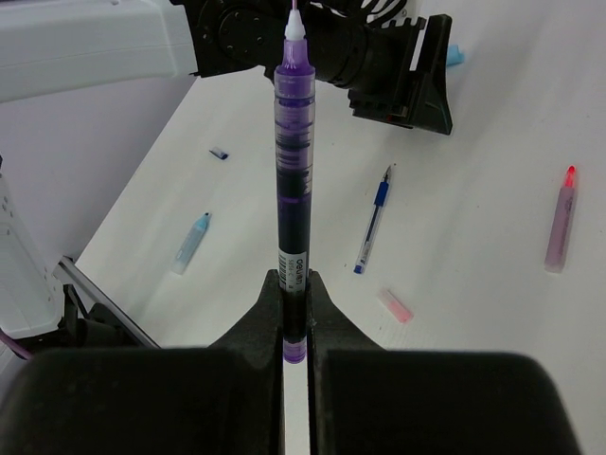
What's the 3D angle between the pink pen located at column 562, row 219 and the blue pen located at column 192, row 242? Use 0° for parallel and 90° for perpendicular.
8 degrees.
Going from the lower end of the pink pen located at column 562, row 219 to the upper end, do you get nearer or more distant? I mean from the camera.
More distant.
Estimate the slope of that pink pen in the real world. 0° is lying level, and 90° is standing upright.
1 degree.
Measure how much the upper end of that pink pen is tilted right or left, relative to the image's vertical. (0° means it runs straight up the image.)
11 degrees right.
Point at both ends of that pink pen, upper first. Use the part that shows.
column 572, row 166 and column 552, row 272
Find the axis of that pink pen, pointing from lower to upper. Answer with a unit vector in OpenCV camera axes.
[0.35, -0.90, 0.26]
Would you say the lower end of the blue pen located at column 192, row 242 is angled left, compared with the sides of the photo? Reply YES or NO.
YES
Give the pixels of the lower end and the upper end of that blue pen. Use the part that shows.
column 175, row 272 and column 208, row 213
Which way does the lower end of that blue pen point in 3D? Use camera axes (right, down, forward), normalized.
[-0.45, 0.88, -0.17]
